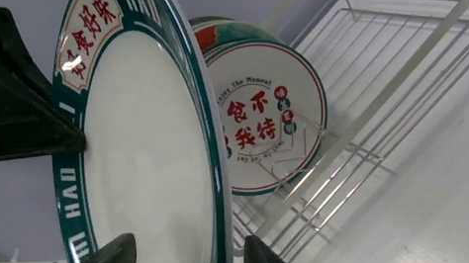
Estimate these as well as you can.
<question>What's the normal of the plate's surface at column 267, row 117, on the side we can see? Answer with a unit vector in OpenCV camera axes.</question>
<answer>(0.11, 0.16, -0.98)</answer>
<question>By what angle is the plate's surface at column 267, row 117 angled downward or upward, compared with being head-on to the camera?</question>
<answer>Downward by 7 degrees.</answer>
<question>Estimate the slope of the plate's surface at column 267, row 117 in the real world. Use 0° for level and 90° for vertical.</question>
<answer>68 degrees.</answer>
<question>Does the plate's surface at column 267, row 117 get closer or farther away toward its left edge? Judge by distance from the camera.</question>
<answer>Closer.</answer>
